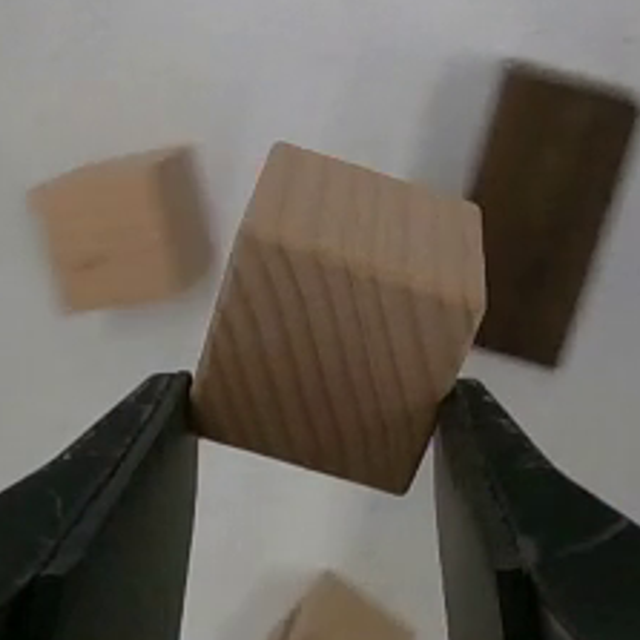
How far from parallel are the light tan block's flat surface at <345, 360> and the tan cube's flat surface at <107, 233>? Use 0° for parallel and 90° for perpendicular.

10 degrees

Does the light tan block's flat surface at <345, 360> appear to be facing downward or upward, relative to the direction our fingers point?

upward

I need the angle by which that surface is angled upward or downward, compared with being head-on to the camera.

29 degrees downward

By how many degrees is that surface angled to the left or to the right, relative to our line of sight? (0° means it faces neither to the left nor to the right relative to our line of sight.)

6 degrees to the left

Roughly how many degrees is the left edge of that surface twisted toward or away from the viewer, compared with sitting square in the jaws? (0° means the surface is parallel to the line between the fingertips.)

4 degrees away from the viewer

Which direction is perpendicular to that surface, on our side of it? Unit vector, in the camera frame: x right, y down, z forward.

[-0.11, 0.45, -0.88]

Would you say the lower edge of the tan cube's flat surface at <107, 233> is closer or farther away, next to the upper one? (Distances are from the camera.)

farther away

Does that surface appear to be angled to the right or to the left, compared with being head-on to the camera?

to the left

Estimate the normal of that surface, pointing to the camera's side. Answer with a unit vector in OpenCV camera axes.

[-0.17, 0.30, -0.94]

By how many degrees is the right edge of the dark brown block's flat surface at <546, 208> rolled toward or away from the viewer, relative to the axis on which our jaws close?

8 degrees toward the viewer

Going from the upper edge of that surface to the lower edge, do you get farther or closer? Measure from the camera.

farther

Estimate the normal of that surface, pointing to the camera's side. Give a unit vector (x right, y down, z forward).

[-0.18, 0.29, -0.94]

